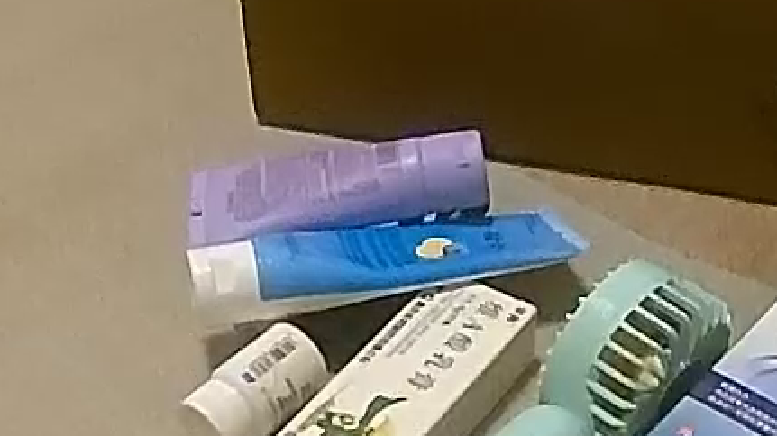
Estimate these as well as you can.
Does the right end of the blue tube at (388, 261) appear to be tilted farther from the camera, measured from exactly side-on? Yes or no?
yes
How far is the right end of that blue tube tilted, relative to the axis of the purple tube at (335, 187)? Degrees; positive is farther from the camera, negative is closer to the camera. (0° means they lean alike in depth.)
32
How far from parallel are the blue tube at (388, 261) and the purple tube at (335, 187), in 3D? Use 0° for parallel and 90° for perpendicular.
32 deg
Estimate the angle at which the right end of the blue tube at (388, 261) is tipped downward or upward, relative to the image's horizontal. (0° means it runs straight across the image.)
8 deg up
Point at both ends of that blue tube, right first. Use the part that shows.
(584, 234) and (191, 289)
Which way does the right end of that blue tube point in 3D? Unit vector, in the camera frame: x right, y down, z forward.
(0.92, -0.12, 0.36)
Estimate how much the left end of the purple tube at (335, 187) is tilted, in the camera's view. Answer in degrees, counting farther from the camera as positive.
13
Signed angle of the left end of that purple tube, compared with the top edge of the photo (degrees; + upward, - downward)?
-7
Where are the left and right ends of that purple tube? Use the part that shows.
(183, 207) and (486, 169)
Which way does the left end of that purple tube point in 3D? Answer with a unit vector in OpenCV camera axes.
(-0.98, 0.11, 0.18)
